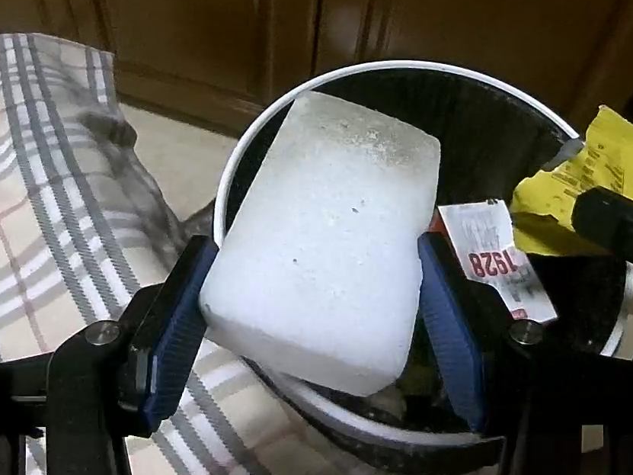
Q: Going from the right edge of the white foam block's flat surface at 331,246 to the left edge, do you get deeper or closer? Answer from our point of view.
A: Closer.
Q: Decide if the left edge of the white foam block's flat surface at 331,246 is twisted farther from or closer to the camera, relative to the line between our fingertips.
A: Closer.
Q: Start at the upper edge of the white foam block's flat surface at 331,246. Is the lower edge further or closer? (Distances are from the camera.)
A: Closer.
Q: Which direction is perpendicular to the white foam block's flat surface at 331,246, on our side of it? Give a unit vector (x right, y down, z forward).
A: x=0.21, y=-0.48, z=-0.85
